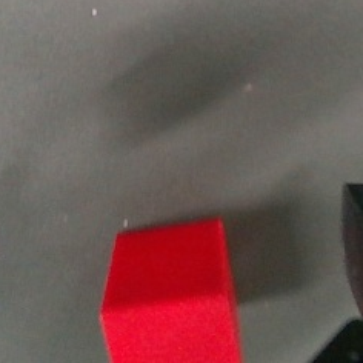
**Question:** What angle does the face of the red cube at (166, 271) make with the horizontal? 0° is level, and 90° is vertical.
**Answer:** 86°

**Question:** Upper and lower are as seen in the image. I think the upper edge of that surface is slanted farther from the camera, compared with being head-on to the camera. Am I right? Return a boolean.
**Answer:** true

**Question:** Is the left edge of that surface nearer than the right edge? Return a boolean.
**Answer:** false

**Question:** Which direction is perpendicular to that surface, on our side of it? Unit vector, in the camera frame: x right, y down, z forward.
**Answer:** (-0.19, -0.89, -0.42)

